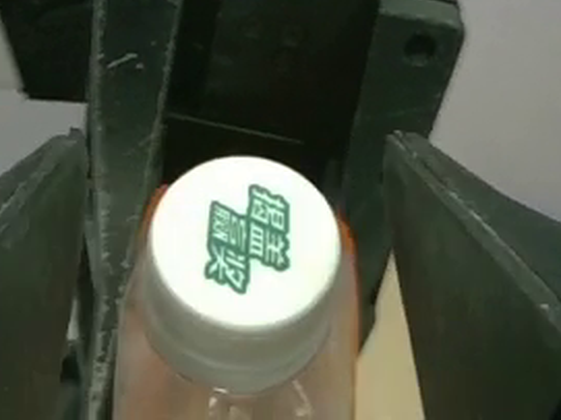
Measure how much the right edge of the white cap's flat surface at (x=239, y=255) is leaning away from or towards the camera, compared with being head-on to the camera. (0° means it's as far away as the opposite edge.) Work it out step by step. Normal (right, down, forward): (0.08, -0.58, -0.81)
Result: away from the camera by 3°
